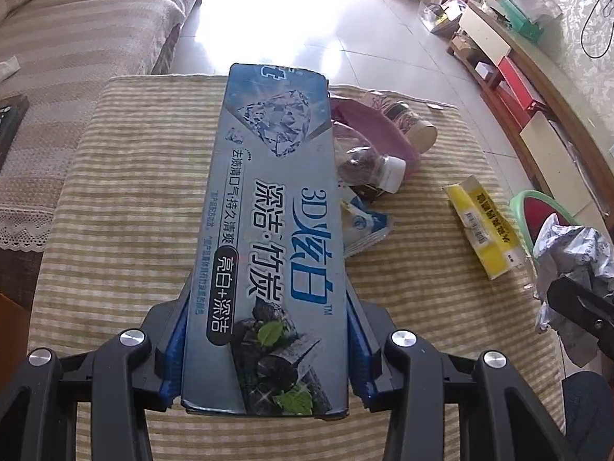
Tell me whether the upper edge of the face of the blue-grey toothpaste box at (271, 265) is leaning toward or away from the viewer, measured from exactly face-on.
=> away
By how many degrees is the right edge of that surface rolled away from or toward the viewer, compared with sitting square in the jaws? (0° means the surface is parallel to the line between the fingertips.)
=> away by 4°
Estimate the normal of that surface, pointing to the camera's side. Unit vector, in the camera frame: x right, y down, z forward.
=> (0.18, -0.42, -0.89)
